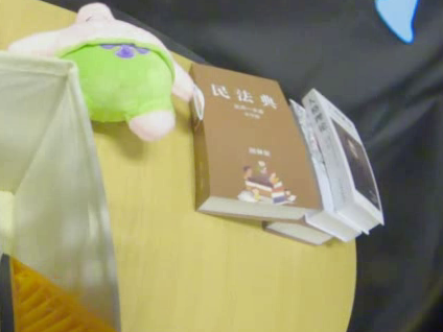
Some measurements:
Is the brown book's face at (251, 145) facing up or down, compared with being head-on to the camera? up
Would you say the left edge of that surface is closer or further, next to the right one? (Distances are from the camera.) closer
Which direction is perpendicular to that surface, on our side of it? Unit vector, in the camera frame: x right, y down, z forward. [0.40, -0.58, -0.71]
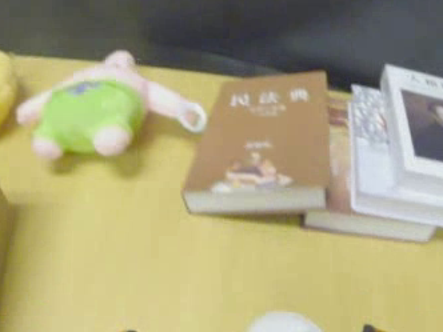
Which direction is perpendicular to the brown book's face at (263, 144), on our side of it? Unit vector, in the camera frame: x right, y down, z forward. [-0.24, -0.74, -0.62]
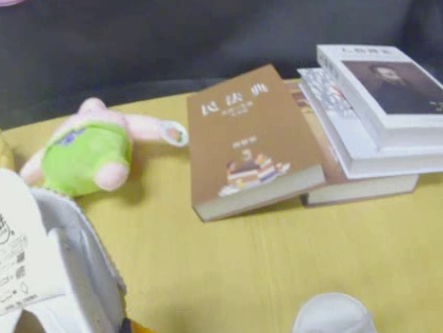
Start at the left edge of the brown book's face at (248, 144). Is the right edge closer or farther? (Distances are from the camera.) closer
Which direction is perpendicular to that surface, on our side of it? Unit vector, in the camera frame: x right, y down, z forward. [-0.39, -0.66, -0.64]
